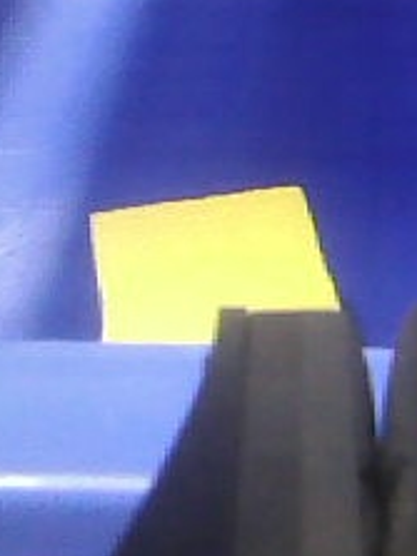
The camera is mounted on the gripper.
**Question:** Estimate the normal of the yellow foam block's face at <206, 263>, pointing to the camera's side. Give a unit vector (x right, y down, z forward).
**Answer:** [-0.05, -0.66, -0.75]

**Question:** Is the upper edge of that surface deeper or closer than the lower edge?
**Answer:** Deeper

